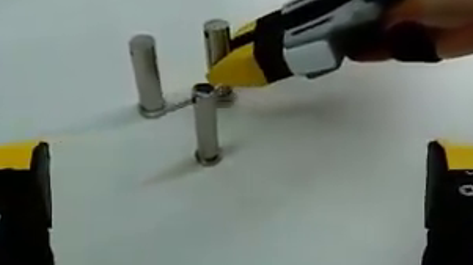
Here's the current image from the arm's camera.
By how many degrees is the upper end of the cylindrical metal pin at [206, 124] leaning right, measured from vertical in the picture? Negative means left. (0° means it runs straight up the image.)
-3
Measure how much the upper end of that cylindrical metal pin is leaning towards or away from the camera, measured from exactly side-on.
Towards by 47°.
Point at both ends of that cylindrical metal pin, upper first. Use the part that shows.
[204, 83] and [208, 165]
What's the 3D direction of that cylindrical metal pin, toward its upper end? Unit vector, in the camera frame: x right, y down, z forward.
x=0.02, y=-0.68, z=-0.74
